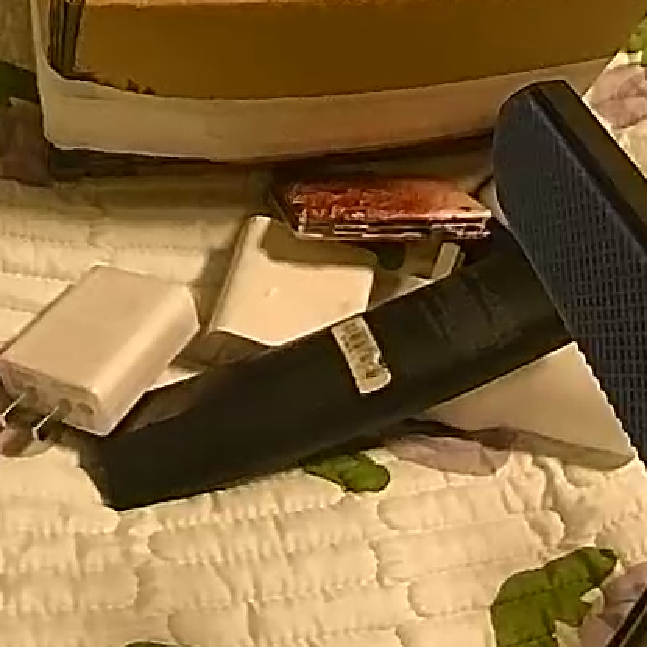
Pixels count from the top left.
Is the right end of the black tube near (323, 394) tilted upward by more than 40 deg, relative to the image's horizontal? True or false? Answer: false
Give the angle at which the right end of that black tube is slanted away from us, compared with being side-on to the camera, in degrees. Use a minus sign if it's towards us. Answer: 4
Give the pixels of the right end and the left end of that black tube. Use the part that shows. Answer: (546, 285) and (90, 478)
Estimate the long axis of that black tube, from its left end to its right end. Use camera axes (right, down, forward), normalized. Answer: x=0.91, y=-0.39, z=0.09
